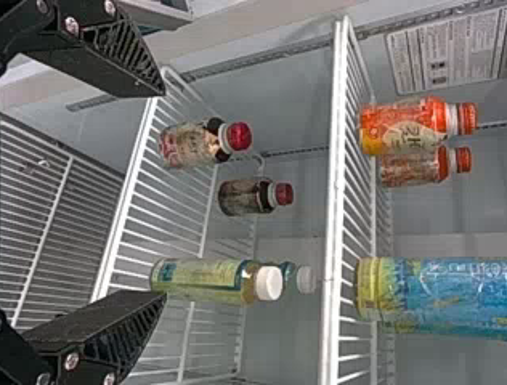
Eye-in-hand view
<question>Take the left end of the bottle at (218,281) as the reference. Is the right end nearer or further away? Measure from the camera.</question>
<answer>Nearer</answer>
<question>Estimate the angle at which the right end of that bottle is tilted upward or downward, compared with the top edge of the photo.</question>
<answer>Down by 3°</answer>
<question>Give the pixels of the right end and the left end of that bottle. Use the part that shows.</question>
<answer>(283,285) and (150,278)</answer>
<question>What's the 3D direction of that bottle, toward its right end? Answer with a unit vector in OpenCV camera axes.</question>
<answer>[0.89, -0.05, -0.46]</answer>
